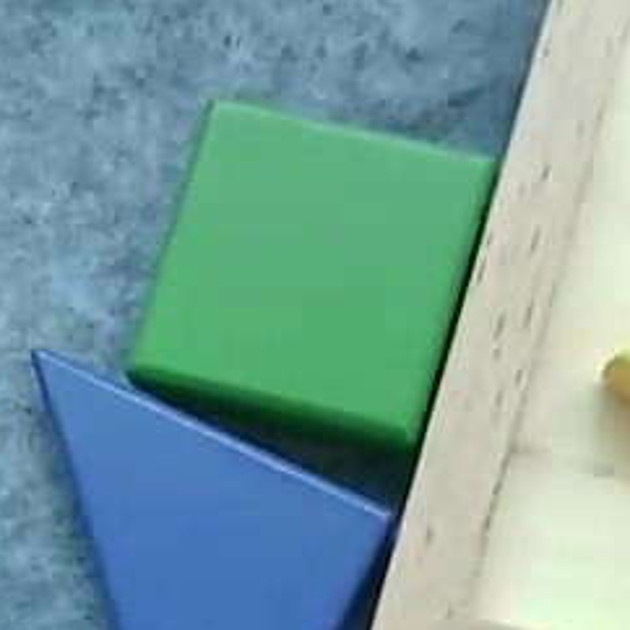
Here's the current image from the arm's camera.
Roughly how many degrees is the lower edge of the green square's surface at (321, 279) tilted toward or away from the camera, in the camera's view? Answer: Toward by 23 degrees.
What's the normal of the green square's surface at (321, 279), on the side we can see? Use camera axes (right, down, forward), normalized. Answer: x=-0.03, y=-0.37, z=-0.93
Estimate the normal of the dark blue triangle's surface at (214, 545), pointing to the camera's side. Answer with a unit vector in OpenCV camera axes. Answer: x=-0.04, y=-0.37, z=-0.93
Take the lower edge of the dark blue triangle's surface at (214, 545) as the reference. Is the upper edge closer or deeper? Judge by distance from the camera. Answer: Deeper.
